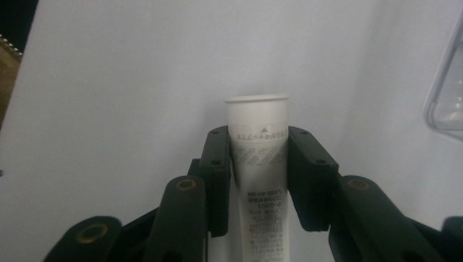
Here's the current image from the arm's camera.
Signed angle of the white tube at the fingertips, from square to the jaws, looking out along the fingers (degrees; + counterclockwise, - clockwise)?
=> 6
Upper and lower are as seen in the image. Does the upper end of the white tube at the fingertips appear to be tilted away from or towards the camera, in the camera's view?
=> towards
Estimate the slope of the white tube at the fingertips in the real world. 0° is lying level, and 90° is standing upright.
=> 3 deg
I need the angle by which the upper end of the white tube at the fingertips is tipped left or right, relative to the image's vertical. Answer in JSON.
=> {"direction": "left", "degrees": 4}
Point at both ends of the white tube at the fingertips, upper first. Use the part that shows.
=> (255, 95) and (268, 261)
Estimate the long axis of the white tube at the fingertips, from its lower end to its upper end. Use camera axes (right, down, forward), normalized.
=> x=-0.09, y=-0.99, z=-0.10
